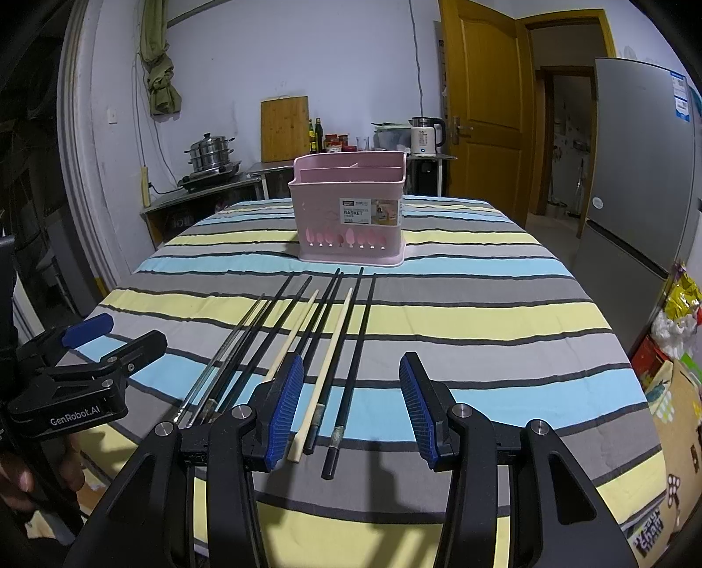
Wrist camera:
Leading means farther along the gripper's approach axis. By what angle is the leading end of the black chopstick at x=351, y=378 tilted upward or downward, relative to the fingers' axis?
Upward by 20°.

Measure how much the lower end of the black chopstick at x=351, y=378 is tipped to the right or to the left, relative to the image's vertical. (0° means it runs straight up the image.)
To the left by 13°.

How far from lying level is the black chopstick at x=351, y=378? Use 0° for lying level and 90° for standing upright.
1°.

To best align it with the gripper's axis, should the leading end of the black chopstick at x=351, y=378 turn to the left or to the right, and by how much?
Turn it to the left by 12°.

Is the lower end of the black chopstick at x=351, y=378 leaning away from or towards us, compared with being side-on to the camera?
Towards us.

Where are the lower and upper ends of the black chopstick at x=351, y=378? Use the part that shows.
x=326, y=479 and x=375, y=275

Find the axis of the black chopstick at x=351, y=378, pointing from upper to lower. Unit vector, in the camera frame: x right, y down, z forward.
(-0.18, 0.54, -0.82)

